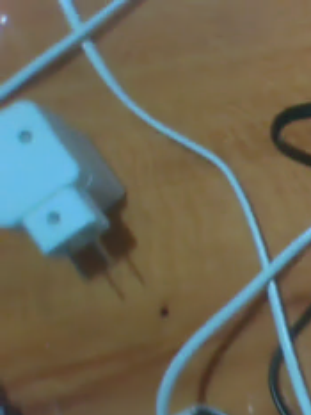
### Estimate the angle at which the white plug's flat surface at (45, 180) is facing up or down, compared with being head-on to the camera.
13 degrees up

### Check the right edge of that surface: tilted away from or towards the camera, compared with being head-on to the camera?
Towards the camera

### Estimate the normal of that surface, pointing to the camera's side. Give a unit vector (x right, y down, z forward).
[-0.37, -0.18, -0.91]

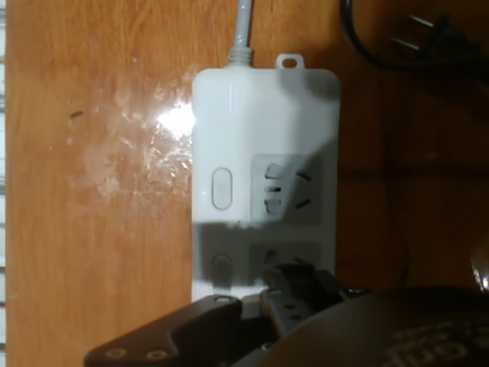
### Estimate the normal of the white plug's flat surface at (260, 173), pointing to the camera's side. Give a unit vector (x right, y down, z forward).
[0.03, 0.15, -0.99]

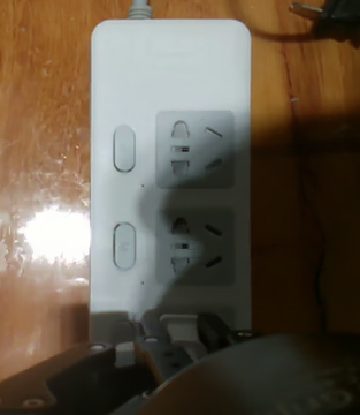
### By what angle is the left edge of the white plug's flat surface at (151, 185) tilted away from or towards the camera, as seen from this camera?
6 degrees towards the camera

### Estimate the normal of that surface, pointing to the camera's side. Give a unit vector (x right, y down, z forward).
[0.15, -0.02, -0.99]

